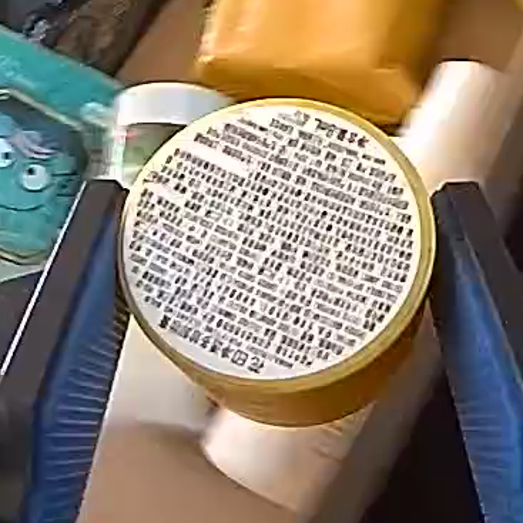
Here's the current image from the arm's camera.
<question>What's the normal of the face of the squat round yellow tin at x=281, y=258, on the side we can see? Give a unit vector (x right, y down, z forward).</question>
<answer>x=-0.07, y=-0.40, z=-0.91</answer>
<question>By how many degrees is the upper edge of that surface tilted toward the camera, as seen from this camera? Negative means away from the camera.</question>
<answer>-24</answer>
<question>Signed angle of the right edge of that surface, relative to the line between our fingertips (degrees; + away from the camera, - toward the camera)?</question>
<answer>-4</answer>
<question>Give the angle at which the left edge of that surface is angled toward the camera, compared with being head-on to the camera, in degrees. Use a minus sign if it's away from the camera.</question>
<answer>-3</answer>
